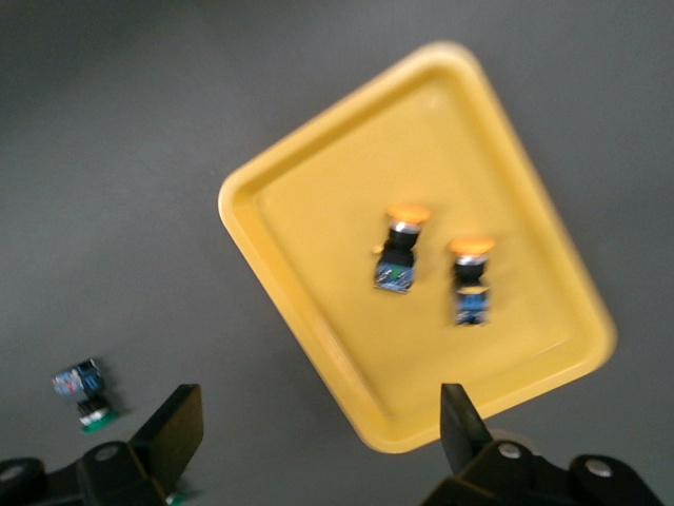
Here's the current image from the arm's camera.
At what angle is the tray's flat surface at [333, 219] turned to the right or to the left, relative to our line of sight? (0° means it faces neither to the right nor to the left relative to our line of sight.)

8 degrees left

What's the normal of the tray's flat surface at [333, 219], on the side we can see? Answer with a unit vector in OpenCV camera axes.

(-0.12, 0.20, -0.97)

